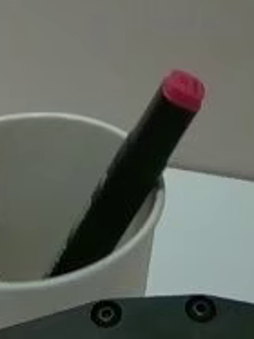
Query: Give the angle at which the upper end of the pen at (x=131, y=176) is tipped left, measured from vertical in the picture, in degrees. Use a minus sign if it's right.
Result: -32
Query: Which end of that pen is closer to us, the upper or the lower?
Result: upper
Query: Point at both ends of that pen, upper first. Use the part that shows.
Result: (x=192, y=75) and (x=64, y=285)
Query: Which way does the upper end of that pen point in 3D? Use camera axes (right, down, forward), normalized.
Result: [0.48, -0.75, -0.46]
